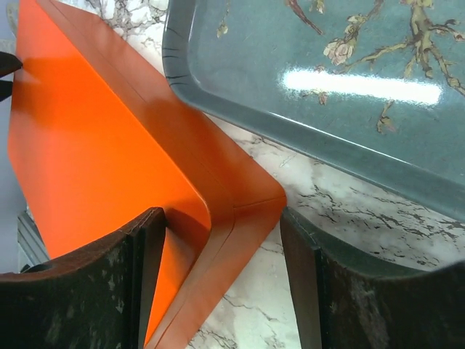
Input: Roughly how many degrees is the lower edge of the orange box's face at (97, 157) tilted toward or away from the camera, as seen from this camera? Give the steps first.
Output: Normal (right, down, forward): x=-0.65, y=0.06, z=-0.76
Result: Away by 4 degrees
